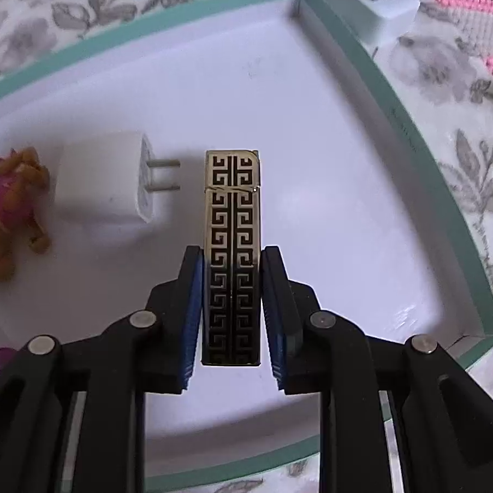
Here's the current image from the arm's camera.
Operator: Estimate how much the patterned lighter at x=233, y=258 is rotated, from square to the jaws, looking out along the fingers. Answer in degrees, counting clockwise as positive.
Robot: 0
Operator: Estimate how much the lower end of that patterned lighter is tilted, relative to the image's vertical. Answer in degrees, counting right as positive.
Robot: 0
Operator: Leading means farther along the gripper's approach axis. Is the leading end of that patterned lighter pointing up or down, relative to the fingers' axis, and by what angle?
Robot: 58 degrees up
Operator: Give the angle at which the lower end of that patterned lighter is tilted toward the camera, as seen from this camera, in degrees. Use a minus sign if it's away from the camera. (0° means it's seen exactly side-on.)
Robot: 2
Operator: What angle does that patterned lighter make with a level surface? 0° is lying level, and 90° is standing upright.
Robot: 6 degrees
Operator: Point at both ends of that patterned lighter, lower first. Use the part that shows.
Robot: x=233, y=365 and x=232, y=150
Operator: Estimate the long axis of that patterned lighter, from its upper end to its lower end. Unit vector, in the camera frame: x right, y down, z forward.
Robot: (0.01, 1.00, -0.06)
